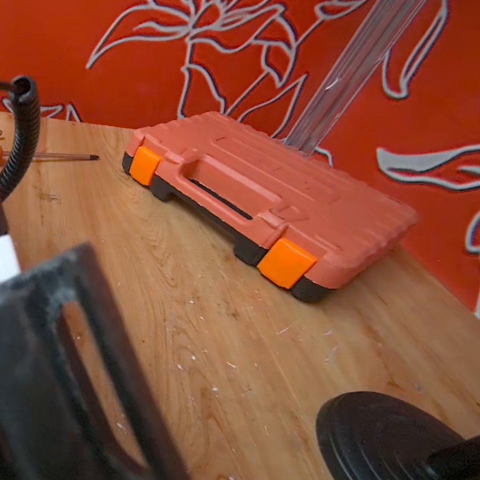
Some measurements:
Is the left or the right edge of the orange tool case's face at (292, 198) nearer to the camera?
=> Left.
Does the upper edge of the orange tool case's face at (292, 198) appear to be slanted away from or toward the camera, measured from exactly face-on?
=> Away.
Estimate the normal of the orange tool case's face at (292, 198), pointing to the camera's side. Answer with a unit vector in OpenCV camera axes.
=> (0.46, -0.74, -0.50)
